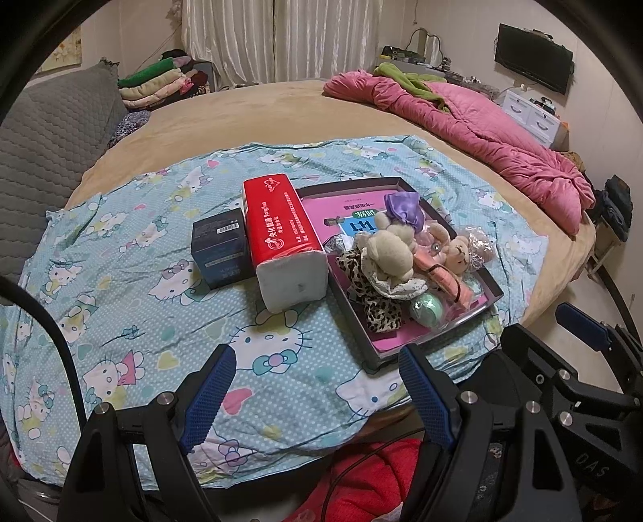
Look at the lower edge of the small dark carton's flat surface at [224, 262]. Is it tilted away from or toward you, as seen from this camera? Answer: Away
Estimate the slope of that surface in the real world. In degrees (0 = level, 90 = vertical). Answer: 80 degrees
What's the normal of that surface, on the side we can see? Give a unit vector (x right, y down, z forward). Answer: x=0.32, y=0.61, z=-0.72
